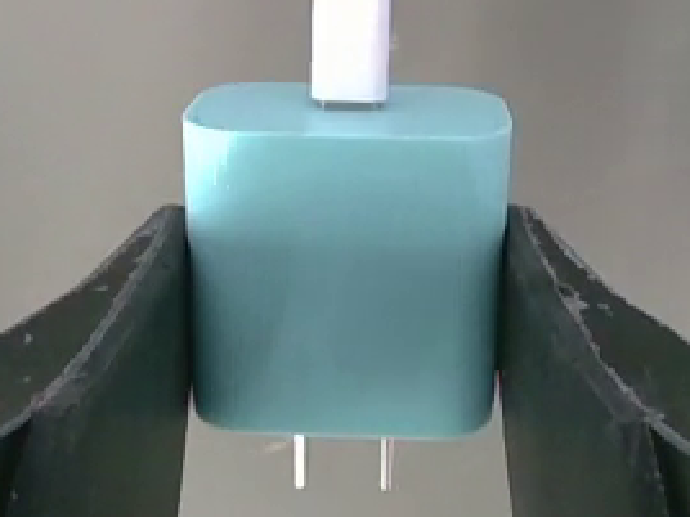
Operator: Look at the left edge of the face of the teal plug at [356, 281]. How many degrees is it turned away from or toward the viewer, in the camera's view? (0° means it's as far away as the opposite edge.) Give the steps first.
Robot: Normal (right, down, forward): [-0.05, 0.35, -0.94]
Result: Away by 2 degrees
